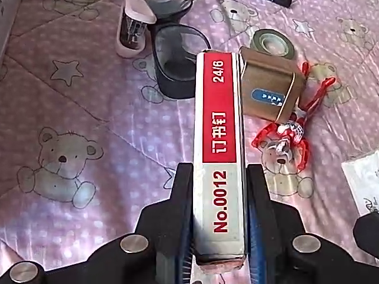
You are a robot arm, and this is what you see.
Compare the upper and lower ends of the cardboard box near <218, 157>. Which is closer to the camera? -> Lower
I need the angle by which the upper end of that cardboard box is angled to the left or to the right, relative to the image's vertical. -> 0°
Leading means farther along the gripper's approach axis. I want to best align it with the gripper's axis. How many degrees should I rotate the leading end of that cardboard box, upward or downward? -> Turn it 42° down
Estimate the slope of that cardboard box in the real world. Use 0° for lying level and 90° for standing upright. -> 7°
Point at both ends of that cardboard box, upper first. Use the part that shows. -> <217, 50> and <219, 264>
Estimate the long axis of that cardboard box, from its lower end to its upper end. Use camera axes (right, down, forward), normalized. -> x=0.03, y=-0.92, z=0.39
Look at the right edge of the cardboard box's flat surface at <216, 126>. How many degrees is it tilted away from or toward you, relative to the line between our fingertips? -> 1° away
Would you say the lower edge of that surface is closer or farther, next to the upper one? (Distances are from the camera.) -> Closer
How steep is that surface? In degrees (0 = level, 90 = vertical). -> 17°
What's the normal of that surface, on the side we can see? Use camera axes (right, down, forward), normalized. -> x=-0.04, y=-0.42, z=-0.91
